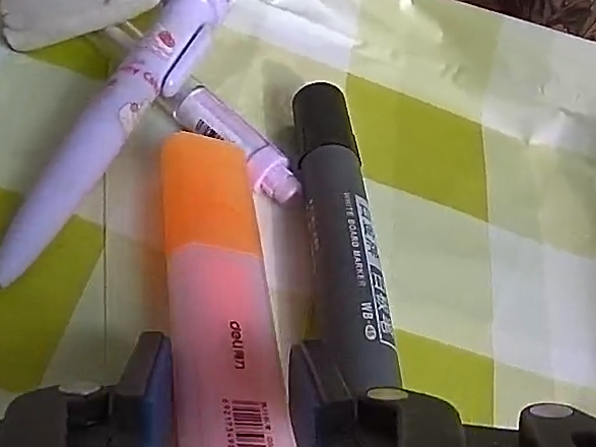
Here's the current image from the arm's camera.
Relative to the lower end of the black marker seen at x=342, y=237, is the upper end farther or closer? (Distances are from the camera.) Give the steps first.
Ends: upper x=313, y=83; lower x=368, y=391
Axis, lower to upper (right, down, forward): x=-0.10, y=-0.75, z=0.65
Result: farther
